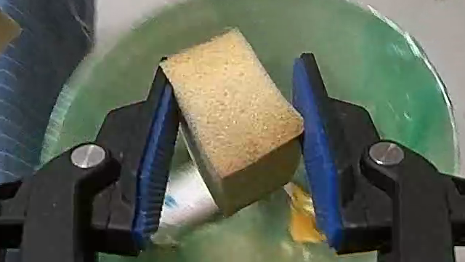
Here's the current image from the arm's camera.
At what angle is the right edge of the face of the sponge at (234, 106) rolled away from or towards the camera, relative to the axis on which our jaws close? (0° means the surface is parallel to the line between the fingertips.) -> Towards the camera by 2 degrees.
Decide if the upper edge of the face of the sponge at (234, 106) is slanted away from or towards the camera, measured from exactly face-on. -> Away from the camera.
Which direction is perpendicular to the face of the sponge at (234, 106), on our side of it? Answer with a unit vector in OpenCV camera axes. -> [-0.04, -0.42, -0.91]
